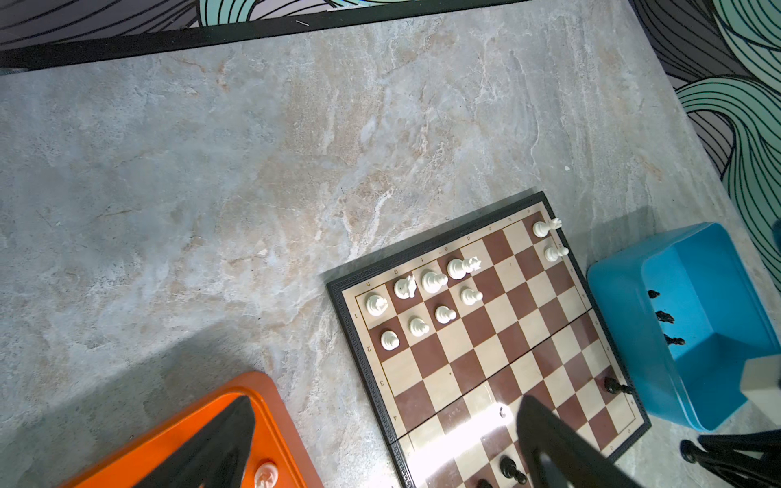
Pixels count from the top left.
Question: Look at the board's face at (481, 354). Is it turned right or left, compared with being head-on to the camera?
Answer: right

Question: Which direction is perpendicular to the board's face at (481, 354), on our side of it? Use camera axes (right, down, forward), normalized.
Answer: (0.27, -0.22, -0.94)

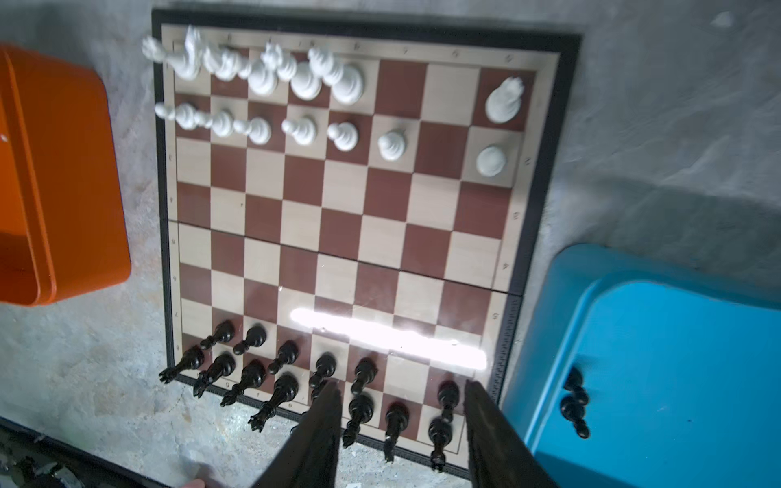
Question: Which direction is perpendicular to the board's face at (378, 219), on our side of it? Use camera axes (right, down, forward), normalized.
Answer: (-0.24, 0.18, -0.95)

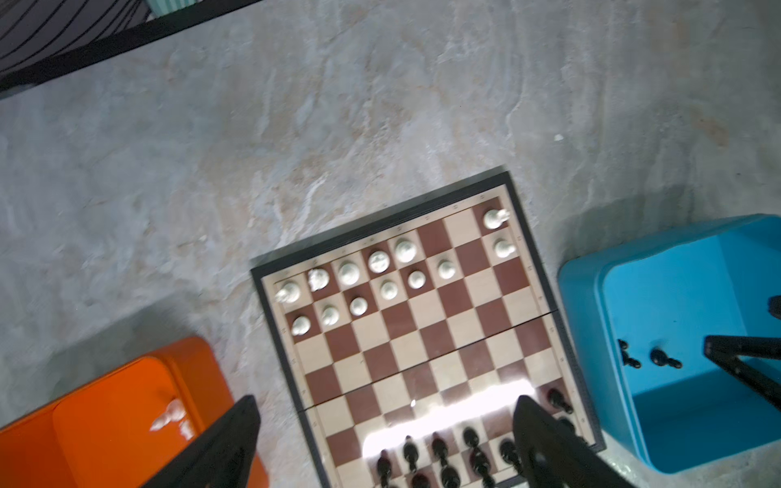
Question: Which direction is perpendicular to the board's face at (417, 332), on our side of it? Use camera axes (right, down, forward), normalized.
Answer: (0.03, -0.05, -1.00)

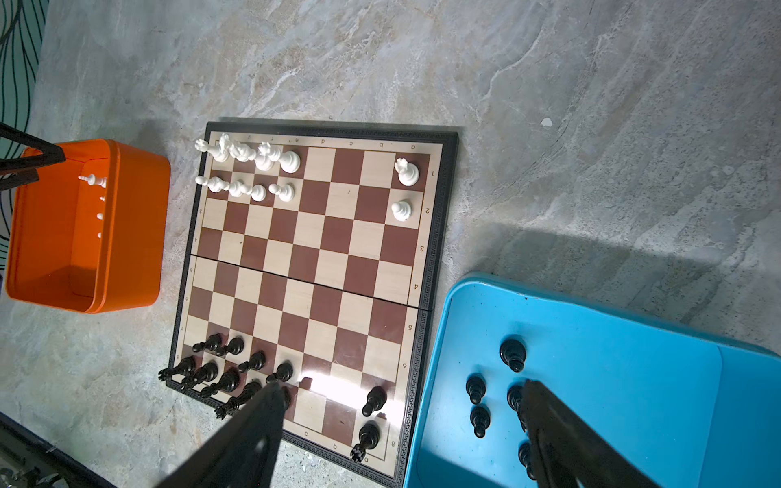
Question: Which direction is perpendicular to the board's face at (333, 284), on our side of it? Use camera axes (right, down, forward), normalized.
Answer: (-0.32, -0.06, -0.94)

